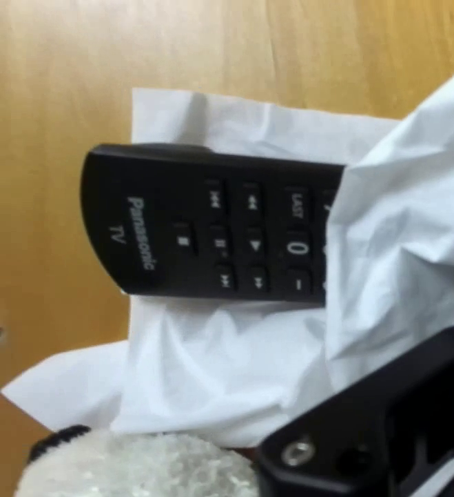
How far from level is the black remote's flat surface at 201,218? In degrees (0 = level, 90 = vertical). 23°.
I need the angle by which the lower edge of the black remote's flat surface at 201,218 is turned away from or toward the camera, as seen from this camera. Away by 22°.
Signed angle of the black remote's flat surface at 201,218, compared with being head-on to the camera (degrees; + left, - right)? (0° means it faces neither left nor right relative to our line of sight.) 17
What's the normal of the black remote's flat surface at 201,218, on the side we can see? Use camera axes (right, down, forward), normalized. x=-0.24, y=0.41, z=-0.88
